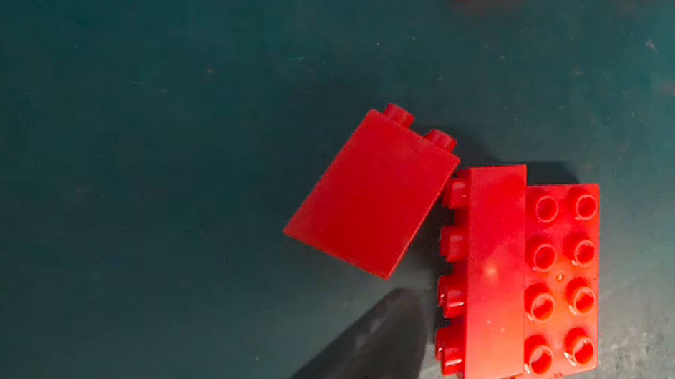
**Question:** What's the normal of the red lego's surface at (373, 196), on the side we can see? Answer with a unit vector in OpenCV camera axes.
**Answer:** (-0.05, 0.03, -1.00)

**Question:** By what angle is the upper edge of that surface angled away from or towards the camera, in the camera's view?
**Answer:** Towards by 3 degrees.

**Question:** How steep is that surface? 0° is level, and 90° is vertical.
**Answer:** 1 degree.

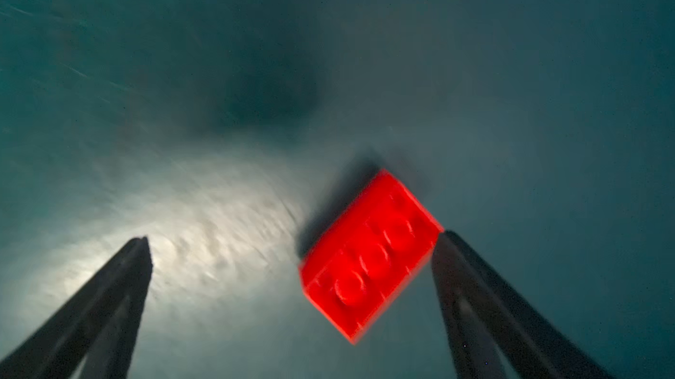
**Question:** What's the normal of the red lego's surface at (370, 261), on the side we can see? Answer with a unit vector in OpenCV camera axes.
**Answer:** (0.25, 0.30, -0.92)

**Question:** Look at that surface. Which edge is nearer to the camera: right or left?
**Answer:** Left.

